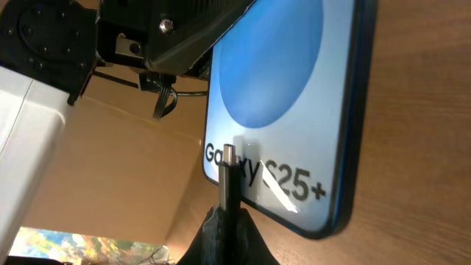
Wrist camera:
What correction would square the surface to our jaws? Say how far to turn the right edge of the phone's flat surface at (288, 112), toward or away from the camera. turn it 55 deg away from the camera
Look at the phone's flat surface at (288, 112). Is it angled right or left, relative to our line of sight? left
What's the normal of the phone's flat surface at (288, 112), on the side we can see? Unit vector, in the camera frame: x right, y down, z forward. (-0.82, -0.07, -0.57)
